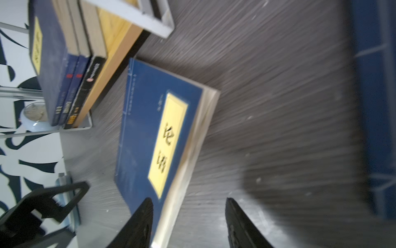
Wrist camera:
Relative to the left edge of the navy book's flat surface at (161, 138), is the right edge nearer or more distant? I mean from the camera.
nearer
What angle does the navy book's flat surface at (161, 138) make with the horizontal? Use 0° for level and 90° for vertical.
5°
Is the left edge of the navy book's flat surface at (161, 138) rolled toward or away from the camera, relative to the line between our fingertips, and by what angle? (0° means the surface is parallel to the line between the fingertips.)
44° away
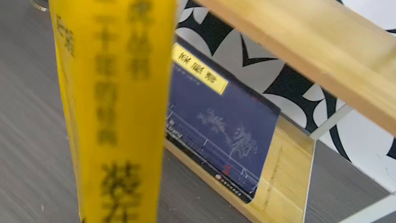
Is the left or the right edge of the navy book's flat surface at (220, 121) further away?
right
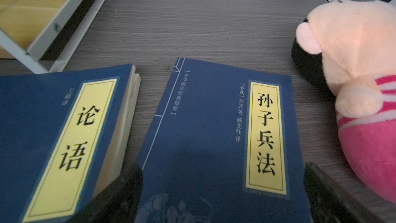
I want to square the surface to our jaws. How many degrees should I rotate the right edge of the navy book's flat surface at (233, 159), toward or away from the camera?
turn it 6° toward the camera
